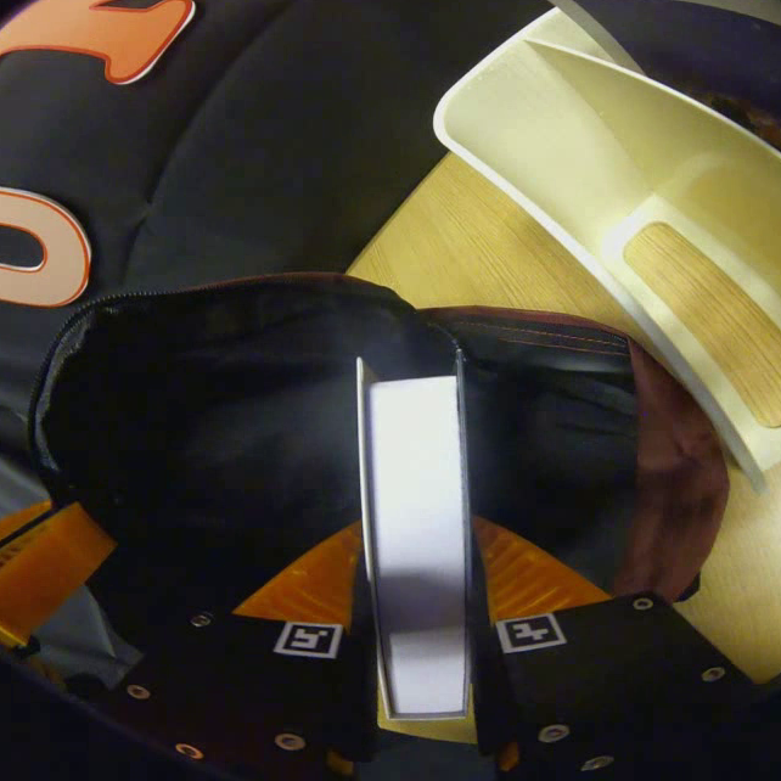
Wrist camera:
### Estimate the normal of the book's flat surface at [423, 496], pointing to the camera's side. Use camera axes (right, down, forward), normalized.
(-0.10, -0.30, -0.95)

